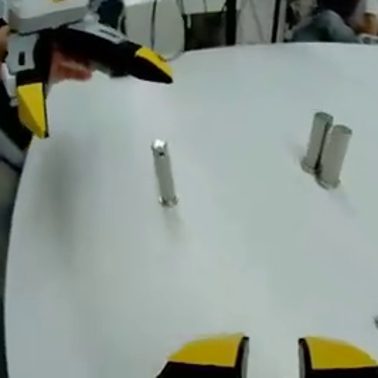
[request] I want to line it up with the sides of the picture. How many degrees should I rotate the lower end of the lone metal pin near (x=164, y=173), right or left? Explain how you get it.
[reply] Ends: lower (x=170, y=206); upper (x=158, y=140)
Result: Turn it left by 10°.
